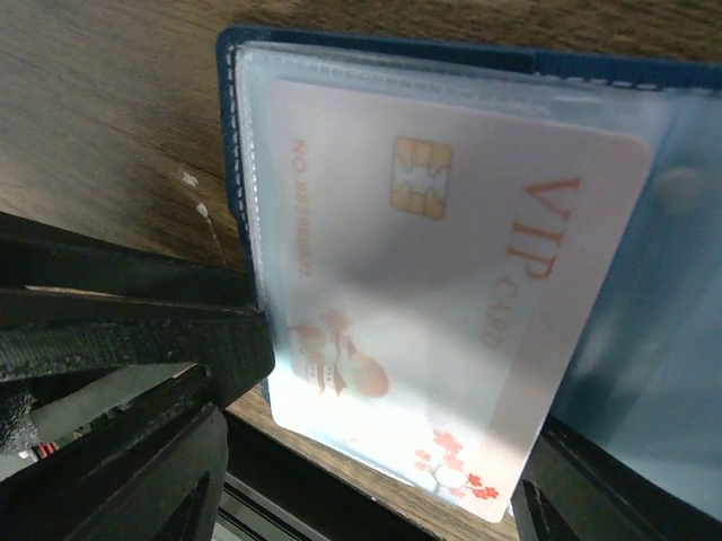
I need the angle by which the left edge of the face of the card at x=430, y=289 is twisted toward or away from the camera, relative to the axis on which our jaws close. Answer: 26 degrees away
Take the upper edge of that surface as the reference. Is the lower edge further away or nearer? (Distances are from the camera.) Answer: further away
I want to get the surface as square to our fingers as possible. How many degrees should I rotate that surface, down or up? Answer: turn it 5 degrees up
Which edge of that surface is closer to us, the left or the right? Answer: right
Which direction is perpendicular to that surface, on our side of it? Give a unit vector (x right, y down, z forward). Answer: x=-0.44, y=0.45, z=-0.78
